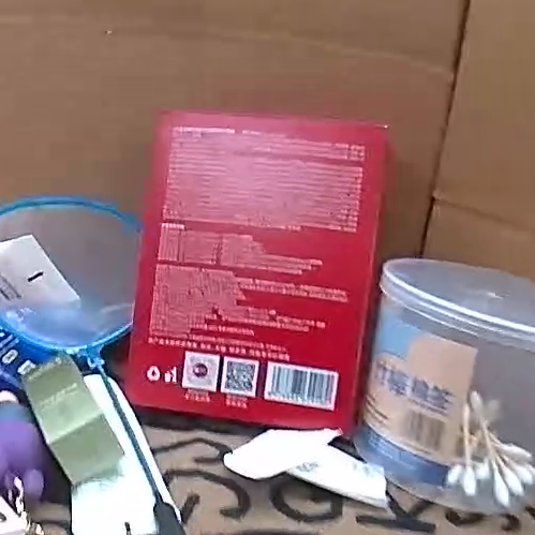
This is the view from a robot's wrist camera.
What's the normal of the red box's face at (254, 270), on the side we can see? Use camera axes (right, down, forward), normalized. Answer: x=-0.17, y=-0.11, z=-0.98
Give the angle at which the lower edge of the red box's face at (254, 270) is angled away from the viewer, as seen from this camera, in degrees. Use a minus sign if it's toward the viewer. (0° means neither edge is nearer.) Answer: -6
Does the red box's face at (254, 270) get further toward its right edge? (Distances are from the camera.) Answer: nope
